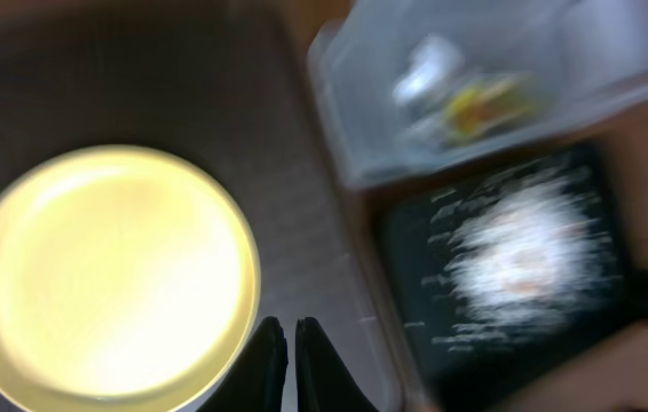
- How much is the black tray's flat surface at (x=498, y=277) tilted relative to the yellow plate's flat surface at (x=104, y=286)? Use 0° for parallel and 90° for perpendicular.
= 0 degrees
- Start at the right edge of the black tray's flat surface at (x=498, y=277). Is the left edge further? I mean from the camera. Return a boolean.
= false
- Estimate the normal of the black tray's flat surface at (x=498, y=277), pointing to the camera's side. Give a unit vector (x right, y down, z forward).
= x=0.37, y=-0.08, z=-0.93
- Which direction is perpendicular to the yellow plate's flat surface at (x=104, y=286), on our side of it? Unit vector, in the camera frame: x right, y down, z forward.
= x=0.37, y=-0.07, z=-0.92
